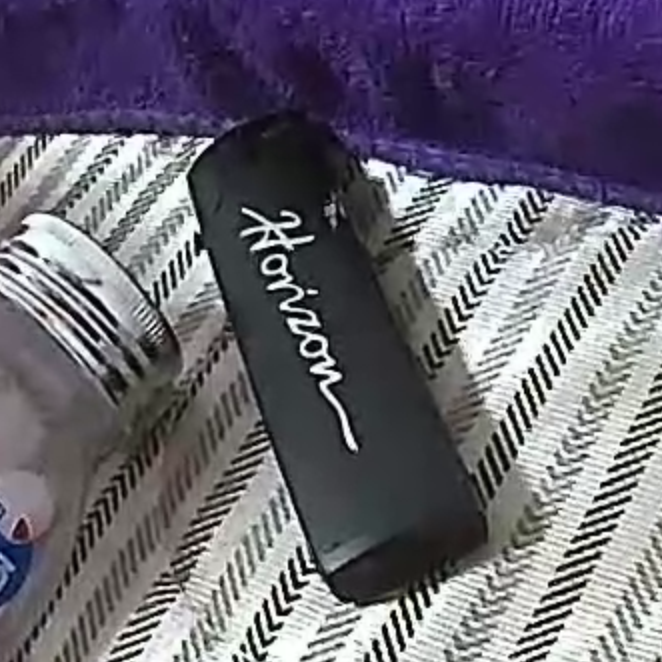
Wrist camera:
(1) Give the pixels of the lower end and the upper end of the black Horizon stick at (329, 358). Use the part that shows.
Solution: (419, 591) and (248, 123)
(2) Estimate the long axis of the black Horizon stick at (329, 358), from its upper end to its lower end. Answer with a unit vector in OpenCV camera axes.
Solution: [0.27, 0.71, -0.65]
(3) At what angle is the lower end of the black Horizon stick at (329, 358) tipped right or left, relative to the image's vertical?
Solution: 20° right
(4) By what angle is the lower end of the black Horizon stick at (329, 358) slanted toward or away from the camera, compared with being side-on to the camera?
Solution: 42° toward
